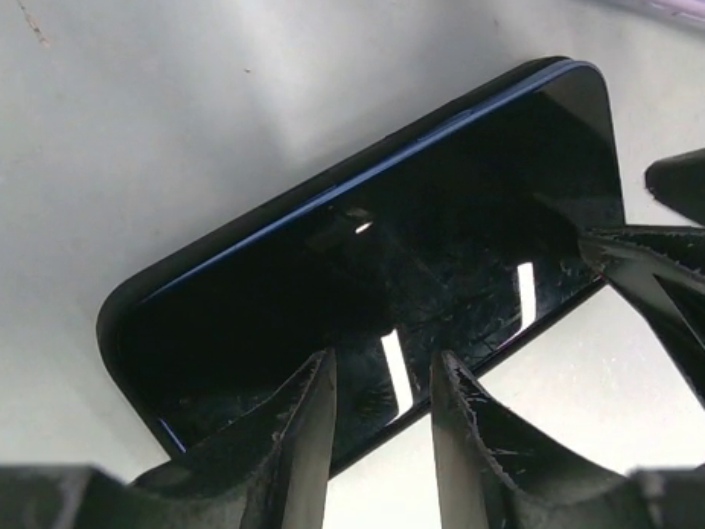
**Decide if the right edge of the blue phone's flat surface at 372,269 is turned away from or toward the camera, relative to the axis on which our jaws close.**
away from the camera

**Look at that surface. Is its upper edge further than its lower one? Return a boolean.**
false

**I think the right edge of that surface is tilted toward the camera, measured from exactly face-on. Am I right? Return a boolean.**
false

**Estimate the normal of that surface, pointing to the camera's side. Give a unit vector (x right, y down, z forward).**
x=0.37, y=0.25, z=-0.90

